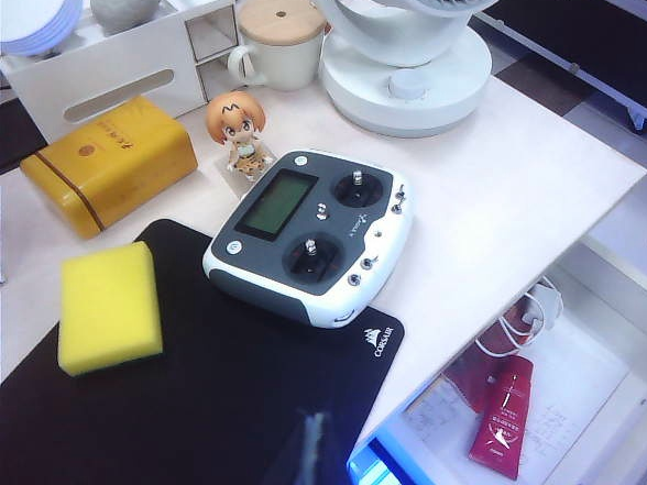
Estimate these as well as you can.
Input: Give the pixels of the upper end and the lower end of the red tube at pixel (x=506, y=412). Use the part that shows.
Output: (x=521, y=356) and (x=491, y=471)
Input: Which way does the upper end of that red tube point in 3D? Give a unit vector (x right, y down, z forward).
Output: x=0.43, y=-0.77, z=0.46
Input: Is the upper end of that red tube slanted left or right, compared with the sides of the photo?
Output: Right
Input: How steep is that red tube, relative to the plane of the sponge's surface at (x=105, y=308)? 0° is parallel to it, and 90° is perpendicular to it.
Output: 3 degrees
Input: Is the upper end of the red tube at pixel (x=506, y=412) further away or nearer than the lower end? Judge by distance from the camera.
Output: Further away
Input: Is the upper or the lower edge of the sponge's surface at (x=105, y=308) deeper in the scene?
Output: The upper edge
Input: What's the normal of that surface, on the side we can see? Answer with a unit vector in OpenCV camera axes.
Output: x=0.00, y=-0.56, z=-0.83
